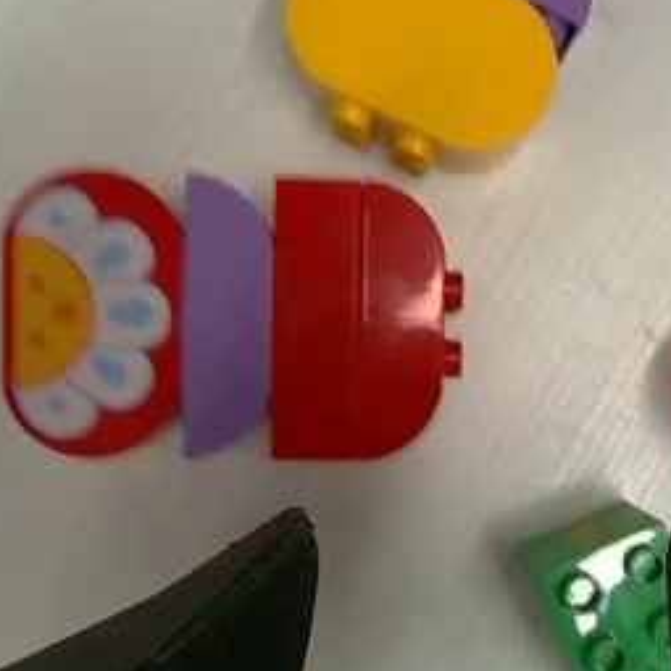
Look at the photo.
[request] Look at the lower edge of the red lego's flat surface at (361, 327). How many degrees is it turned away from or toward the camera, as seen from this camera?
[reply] Toward by 3°
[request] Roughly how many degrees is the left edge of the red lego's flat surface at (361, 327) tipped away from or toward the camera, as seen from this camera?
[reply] Away by 1°
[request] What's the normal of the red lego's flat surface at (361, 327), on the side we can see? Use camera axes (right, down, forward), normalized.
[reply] [-0.04, -0.04, -1.00]
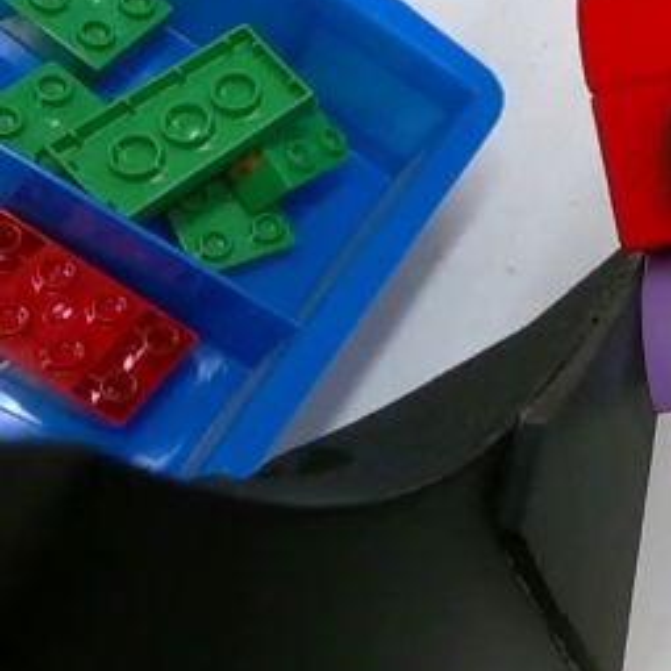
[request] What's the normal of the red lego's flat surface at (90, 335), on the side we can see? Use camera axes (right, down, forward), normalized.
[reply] [0.29, -0.14, -0.95]
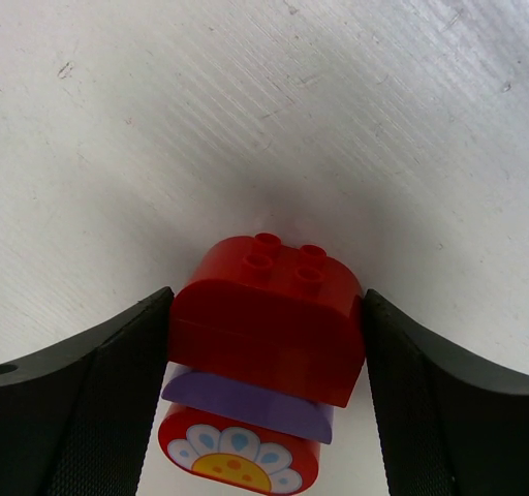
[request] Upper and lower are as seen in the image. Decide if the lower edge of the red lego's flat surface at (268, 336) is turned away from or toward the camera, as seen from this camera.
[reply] Away
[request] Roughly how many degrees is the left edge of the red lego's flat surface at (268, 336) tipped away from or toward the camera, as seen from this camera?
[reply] Away by 9°
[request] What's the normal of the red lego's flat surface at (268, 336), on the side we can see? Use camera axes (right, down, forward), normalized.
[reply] [-0.14, 0.43, -0.89]
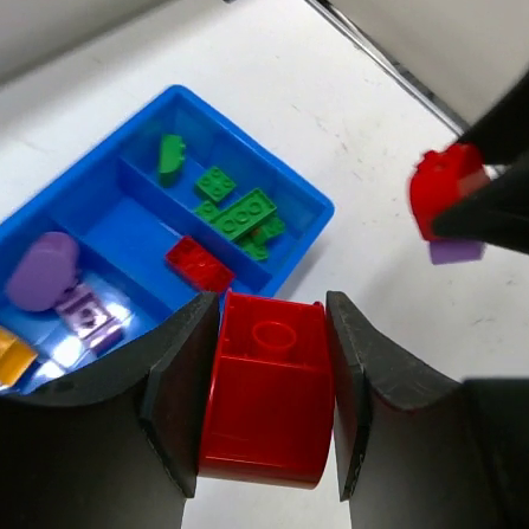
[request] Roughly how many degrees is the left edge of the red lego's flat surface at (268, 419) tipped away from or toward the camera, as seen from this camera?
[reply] Toward by 1°
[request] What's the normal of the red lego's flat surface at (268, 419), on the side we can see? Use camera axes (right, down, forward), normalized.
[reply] [0.02, -0.17, -0.98]
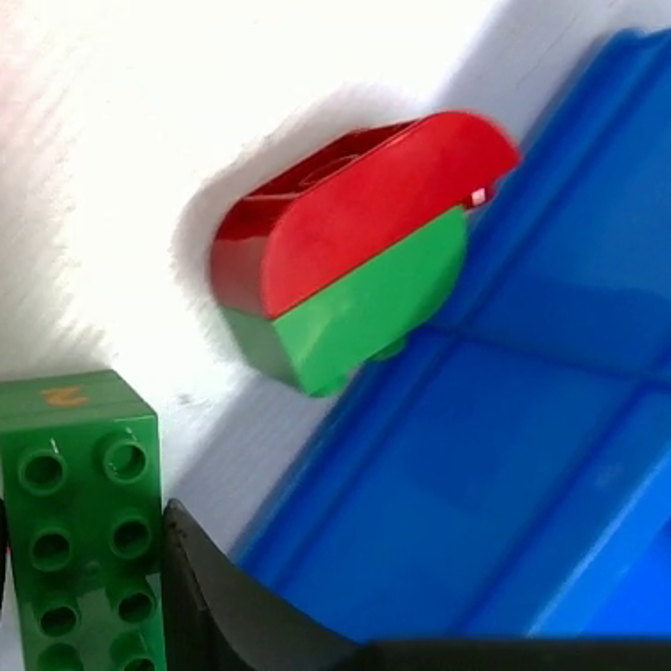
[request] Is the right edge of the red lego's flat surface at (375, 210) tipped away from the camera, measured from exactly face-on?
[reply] Yes
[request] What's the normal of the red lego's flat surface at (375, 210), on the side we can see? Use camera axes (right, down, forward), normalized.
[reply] [0.47, 0.14, -0.87]
